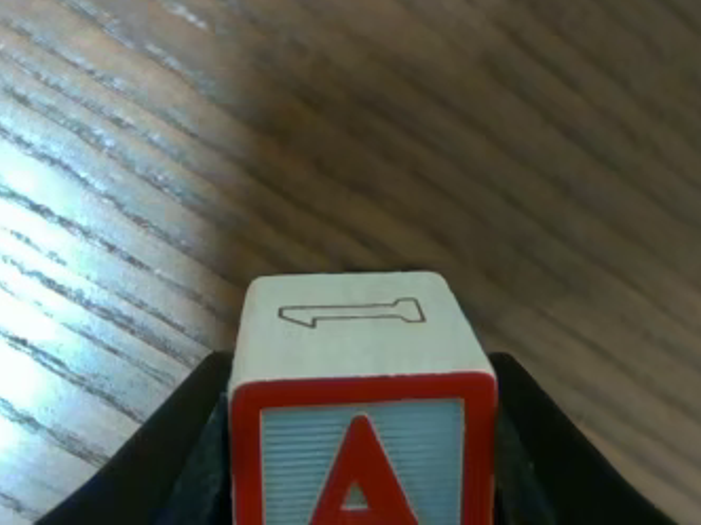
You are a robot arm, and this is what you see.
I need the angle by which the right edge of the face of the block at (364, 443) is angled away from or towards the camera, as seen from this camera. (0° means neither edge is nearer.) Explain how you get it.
Normal (right, down, forward): (0.09, 0.25, -0.97)
Result: Away from the camera by 7 degrees.
